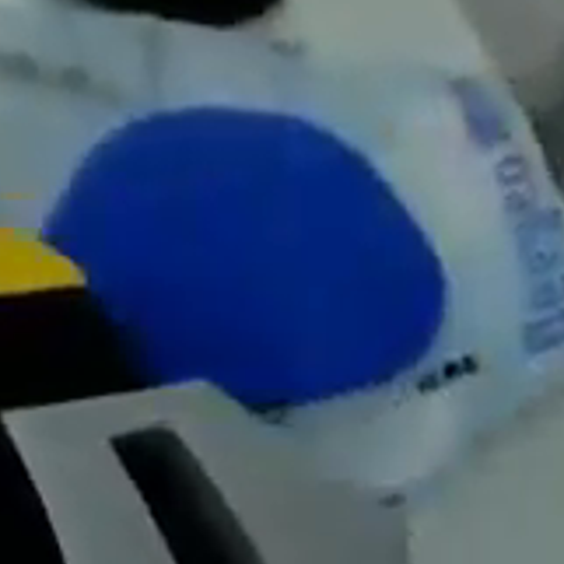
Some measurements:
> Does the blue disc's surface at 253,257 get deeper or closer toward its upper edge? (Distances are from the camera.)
deeper
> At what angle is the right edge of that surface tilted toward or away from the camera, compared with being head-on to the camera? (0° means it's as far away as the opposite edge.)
away by 37 degrees
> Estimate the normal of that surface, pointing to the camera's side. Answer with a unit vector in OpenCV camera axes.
(0.58, -0.36, -0.73)
